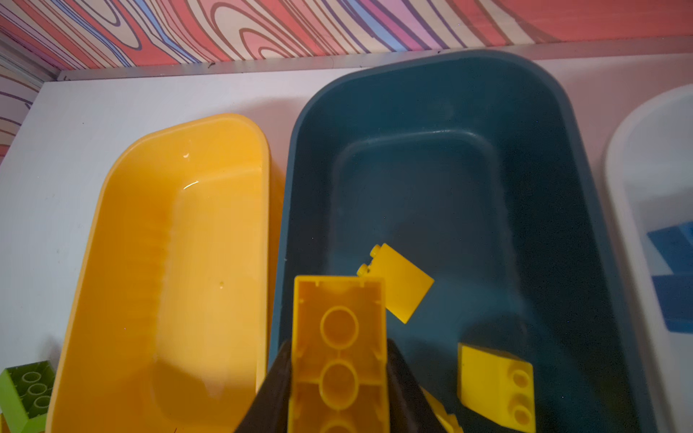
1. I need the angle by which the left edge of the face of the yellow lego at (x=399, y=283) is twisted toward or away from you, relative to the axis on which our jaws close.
away by 16 degrees
